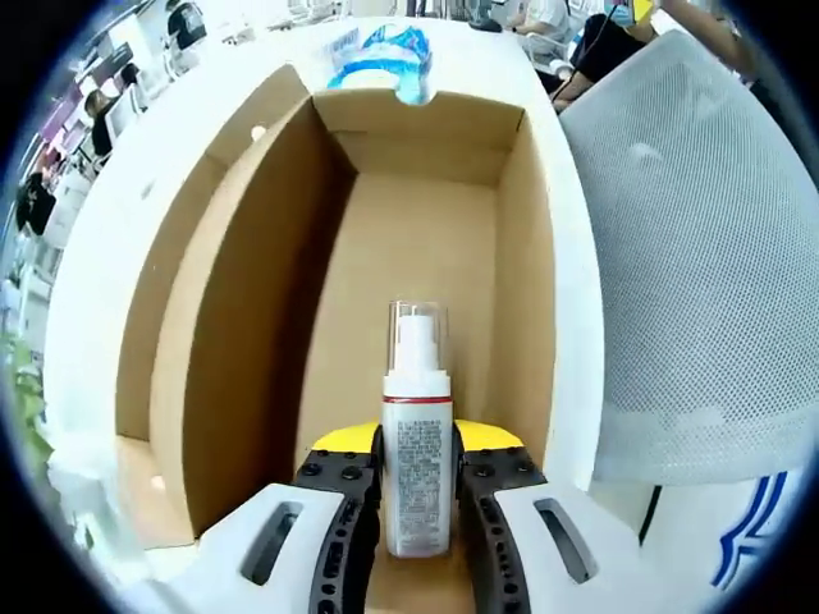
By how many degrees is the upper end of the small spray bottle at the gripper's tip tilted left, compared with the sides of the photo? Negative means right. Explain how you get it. Ends: upper column 416, row 301; lower column 419, row 557
Result: 1
